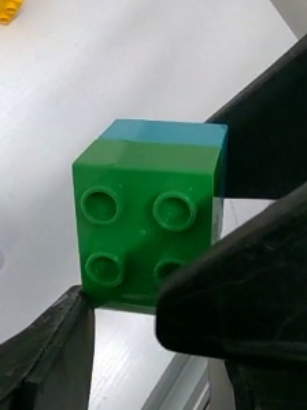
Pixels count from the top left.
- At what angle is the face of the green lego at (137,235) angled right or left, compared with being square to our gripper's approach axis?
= 10 degrees left
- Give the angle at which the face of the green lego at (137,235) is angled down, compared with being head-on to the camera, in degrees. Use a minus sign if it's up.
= 29
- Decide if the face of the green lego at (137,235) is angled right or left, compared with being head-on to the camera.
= left
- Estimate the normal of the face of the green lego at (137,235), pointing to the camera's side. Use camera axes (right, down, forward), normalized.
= (-0.21, 0.42, -0.88)
